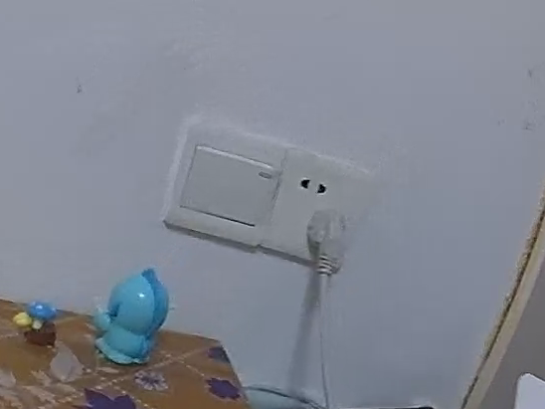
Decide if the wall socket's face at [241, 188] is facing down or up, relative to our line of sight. Down.
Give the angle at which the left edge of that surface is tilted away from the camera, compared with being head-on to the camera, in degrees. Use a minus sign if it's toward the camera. -19
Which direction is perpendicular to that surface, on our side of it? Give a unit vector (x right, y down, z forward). (0.35, 0.32, -0.88)
